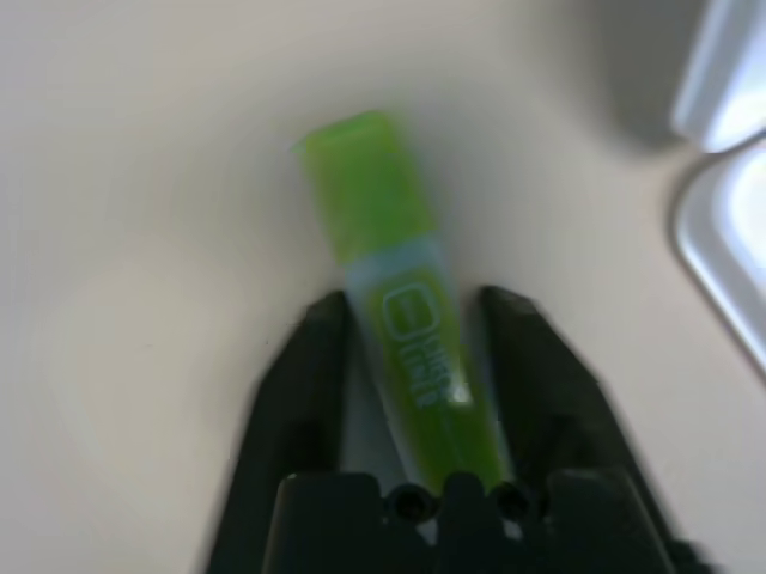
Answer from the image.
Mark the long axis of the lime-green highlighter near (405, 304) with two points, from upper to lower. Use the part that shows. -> (348, 119) and (465, 496)
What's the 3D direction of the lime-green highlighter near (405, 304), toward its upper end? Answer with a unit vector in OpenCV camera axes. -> (-0.29, -0.95, 0.09)
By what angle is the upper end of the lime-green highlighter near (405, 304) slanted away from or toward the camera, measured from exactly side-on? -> 3° away from the camera.
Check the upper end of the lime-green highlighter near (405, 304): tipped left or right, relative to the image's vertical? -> Left.
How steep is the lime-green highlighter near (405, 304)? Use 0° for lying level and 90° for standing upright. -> 0°.
